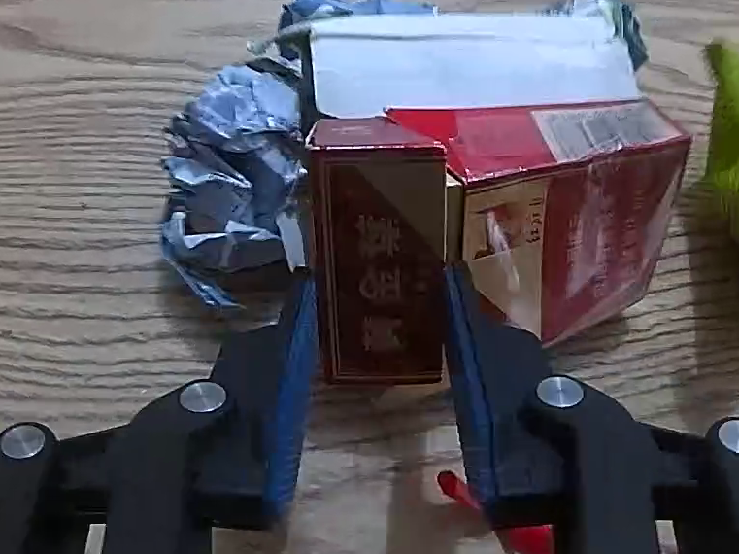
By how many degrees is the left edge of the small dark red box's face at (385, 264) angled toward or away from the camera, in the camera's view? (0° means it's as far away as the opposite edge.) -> Toward by 2°
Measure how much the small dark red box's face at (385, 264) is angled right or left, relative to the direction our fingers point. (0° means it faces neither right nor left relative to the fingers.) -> 0°
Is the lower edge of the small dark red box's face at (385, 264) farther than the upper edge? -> Yes
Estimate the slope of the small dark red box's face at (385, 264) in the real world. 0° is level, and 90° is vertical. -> 48°
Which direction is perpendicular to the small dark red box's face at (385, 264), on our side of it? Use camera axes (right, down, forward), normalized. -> x=0.01, y=0.43, z=-0.90
